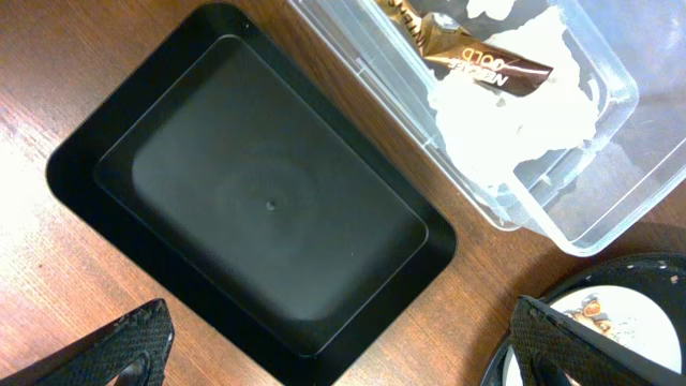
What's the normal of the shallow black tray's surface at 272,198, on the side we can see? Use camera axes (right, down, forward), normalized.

x=0.12, y=0.10, z=-0.99

